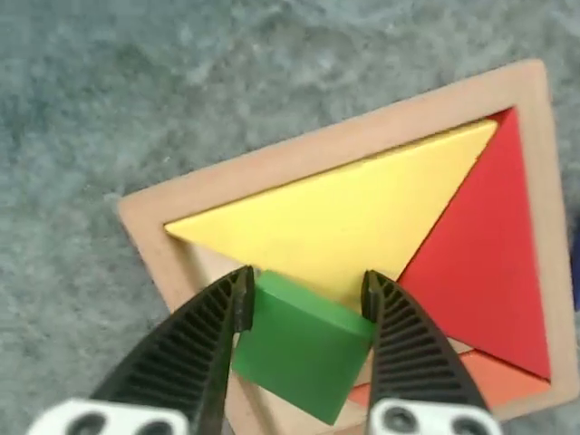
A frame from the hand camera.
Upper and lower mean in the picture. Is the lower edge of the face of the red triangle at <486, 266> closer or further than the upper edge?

Further.

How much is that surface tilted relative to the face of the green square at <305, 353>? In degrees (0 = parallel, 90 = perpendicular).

16°.

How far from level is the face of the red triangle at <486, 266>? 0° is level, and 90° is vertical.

2°.

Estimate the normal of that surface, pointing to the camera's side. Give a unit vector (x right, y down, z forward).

(0.02, 0.34, -0.94)

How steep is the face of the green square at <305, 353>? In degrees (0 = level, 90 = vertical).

18°.

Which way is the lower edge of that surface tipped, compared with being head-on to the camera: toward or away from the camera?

Away from the camera.

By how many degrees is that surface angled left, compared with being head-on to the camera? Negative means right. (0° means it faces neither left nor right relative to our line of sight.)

16

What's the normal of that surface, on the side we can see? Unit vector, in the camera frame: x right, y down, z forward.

(-0.26, 0.32, -0.91)

